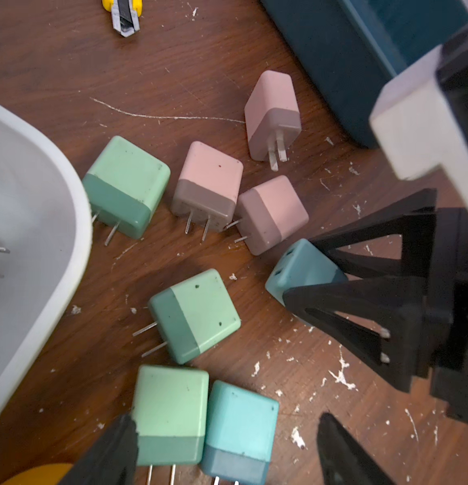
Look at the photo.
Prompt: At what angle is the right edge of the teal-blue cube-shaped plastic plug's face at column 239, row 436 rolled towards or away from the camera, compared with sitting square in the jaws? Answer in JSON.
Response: {"direction": "away", "degrees": 20}

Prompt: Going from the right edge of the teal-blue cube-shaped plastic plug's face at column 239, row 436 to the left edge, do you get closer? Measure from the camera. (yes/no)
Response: yes

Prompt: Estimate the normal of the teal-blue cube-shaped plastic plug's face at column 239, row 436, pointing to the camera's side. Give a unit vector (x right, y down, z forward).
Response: (0.37, -0.30, -0.88)

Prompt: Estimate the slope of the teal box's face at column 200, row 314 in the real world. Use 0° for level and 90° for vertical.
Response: 1 degree

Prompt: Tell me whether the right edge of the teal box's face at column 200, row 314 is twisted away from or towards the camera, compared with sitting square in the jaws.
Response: away

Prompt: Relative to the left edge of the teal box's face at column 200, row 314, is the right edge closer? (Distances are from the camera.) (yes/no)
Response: no

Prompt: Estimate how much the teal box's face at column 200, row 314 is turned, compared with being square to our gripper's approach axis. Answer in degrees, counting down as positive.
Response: -40

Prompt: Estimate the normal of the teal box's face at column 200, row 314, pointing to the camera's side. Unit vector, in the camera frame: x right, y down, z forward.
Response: (0.38, -0.28, -0.88)

